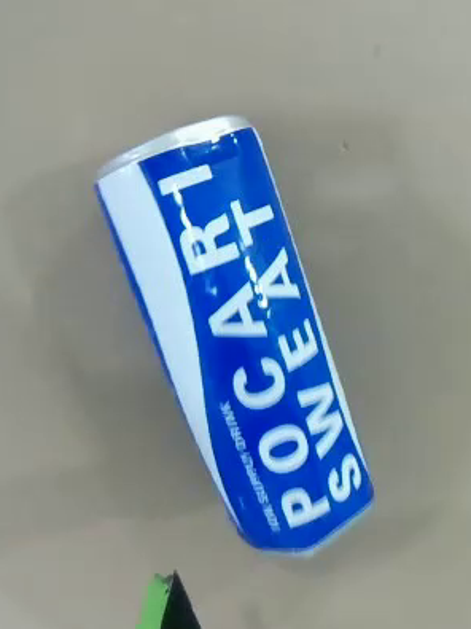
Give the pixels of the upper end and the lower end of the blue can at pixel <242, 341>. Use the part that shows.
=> <173, 131> and <316, 549>
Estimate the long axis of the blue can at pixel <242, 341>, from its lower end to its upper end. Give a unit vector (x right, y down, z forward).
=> [-0.32, -0.93, -0.18]
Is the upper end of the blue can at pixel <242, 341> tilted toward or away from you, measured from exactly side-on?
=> Toward.
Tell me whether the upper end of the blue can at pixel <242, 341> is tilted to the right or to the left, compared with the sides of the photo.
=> Left.
